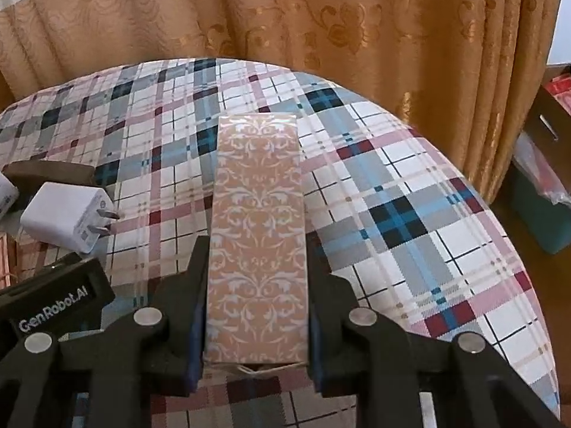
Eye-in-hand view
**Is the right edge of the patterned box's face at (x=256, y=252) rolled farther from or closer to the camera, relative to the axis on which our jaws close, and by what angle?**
2 degrees closer

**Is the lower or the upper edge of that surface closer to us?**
lower

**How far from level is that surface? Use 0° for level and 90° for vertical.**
19 degrees

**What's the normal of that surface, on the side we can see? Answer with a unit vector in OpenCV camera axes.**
(0.05, -0.42, -0.91)

